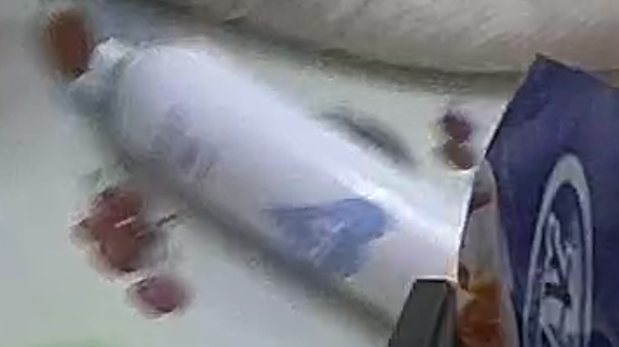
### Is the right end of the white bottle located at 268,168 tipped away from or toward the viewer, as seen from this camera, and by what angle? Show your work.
Ends: right 449,280; left 90,51
Axis, left to right (right, down, forward): (0.83, 0.52, -0.19)
Result: toward the viewer by 13 deg

